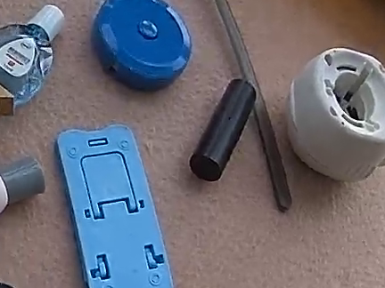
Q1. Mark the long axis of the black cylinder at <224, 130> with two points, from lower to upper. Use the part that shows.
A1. <199, 177> and <247, 81>

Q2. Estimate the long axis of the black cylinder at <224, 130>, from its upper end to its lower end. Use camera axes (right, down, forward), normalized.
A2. x=-0.42, y=0.70, z=-0.58

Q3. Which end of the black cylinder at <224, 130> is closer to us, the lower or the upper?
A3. Lower.

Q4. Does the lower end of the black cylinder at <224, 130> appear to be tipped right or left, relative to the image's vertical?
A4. Left.

